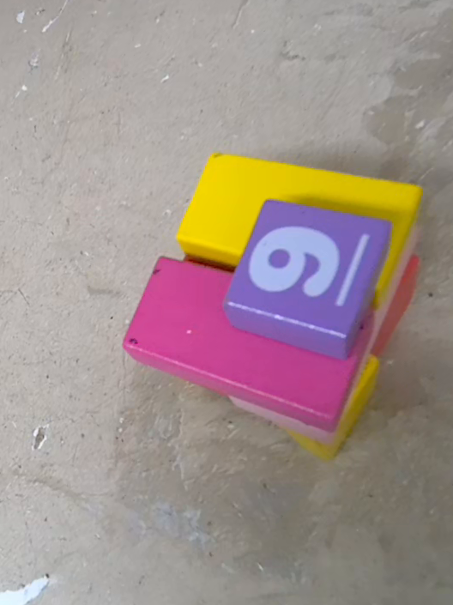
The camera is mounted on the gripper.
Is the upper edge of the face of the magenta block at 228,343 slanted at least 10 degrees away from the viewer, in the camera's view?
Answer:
Yes
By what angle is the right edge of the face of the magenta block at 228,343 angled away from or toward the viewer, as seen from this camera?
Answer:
Toward the viewer by 11 degrees
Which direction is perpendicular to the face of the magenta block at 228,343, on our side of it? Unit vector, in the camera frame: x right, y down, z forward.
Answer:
x=-0.19, y=-0.38, z=-0.91
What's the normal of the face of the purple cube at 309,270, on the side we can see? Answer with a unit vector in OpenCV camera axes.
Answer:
x=-0.18, y=-0.39, z=-0.90
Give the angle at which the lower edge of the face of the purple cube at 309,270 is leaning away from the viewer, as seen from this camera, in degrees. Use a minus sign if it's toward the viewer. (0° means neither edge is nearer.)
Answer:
-25
